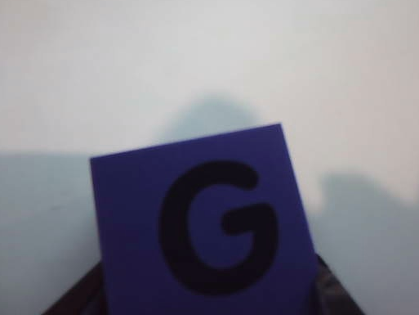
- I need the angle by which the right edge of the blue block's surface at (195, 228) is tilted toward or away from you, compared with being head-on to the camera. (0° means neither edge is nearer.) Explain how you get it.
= Normal (right, down, forward): x=0.07, y=-0.18, z=-0.98
Result: 2 degrees away
